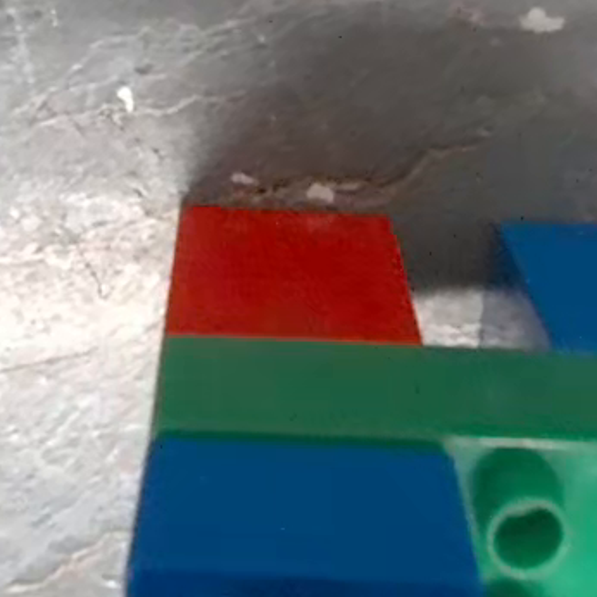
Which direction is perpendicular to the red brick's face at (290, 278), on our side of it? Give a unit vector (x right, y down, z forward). x=0.05, y=-0.88, z=-0.46
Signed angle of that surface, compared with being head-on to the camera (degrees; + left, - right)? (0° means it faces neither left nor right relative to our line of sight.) -6
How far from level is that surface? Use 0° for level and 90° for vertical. 89 deg
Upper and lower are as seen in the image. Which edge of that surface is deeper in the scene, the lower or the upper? upper
